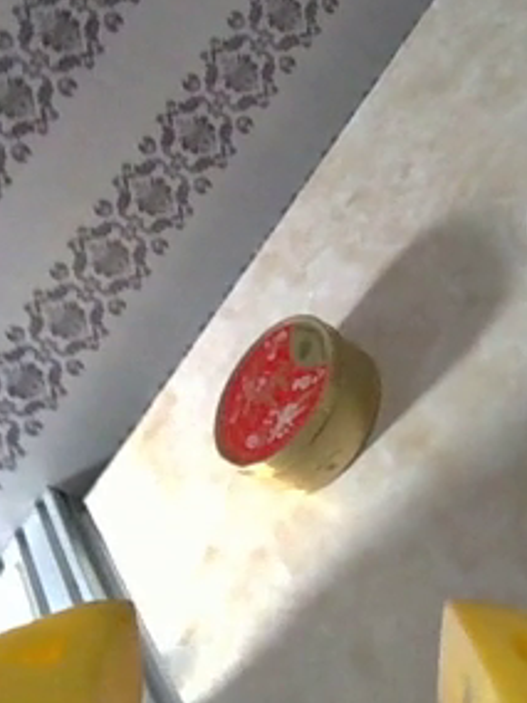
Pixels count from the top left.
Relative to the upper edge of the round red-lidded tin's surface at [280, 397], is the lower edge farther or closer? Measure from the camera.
closer
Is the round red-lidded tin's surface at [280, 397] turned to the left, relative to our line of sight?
yes
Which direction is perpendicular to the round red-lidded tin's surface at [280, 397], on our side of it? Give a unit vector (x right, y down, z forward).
(-0.71, -0.48, -0.52)
